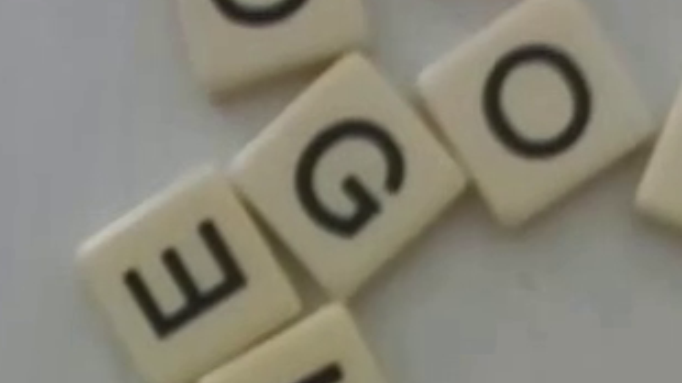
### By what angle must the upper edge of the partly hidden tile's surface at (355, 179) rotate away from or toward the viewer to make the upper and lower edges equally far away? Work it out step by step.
Normal (right, down, forward): [-0.05, -0.20, -0.98]
Result: Turn it 12° toward the viewer

